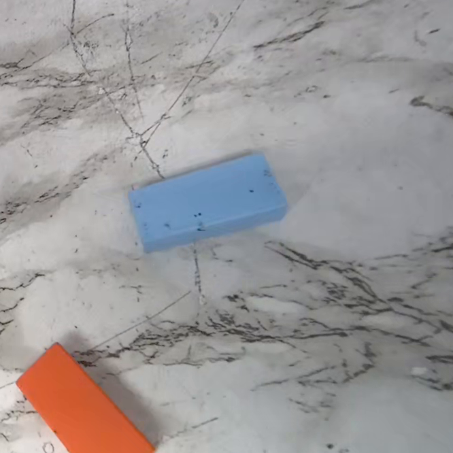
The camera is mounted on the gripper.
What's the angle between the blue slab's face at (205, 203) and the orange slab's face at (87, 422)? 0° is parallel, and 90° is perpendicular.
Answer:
1°.
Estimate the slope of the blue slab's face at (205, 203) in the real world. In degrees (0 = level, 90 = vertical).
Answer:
0°.
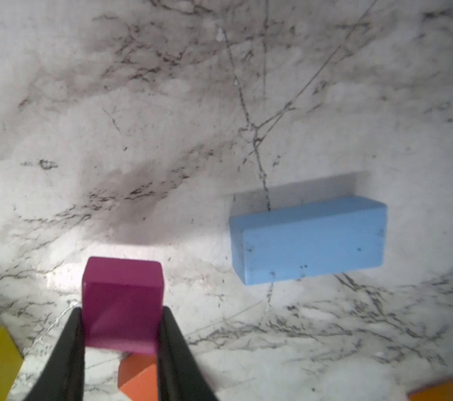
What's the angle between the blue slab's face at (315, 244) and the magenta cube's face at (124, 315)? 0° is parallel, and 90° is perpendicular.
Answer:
3°.
